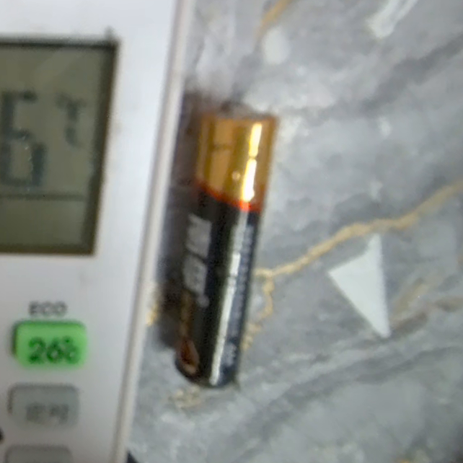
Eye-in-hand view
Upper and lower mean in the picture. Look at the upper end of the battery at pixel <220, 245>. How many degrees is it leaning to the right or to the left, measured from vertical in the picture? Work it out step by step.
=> Ends: upper <239, 107>; lower <202, 384>
Result: to the right by 8°
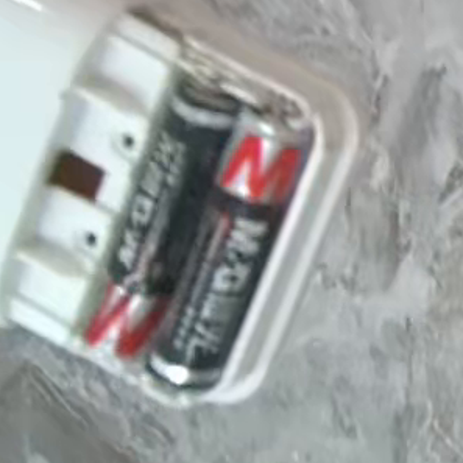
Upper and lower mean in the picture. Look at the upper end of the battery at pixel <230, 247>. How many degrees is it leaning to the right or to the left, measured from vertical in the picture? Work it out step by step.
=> Ends: upper <278, 115>; lower <178, 388>
Result: to the right by 20°
